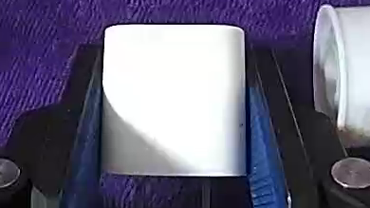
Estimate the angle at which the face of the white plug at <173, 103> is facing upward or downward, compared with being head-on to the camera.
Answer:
6 degrees upward
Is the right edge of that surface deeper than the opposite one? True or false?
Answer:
False
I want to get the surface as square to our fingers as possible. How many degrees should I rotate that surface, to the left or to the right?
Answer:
Turn it 11 degrees to the right
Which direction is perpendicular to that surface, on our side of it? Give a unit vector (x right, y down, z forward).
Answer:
x=-0.13, y=-0.10, z=-0.99
